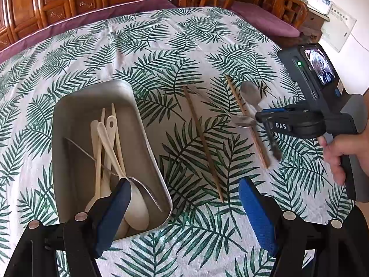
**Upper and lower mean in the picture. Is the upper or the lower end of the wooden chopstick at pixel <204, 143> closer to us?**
The lower end

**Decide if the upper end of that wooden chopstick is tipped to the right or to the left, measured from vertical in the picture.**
To the left

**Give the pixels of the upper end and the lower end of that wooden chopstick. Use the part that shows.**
<183, 85> and <223, 201>

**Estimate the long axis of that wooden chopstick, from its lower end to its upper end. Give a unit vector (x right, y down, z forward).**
[-0.24, -0.83, 0.50]

